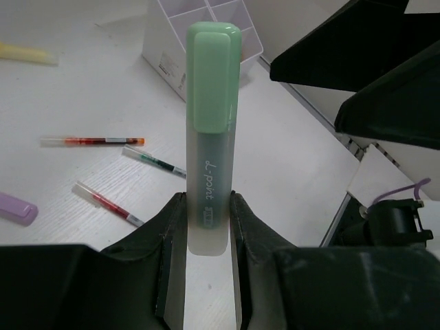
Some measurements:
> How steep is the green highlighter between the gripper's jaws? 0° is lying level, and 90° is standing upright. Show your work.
Ends: lower (208, 255); upper (213, 22)
Axis, upper to lower (right, down, forward): [-0.03, 0.92, 0.40]
Up: [0.38, -0.43, -0.82]
Result: 47°.
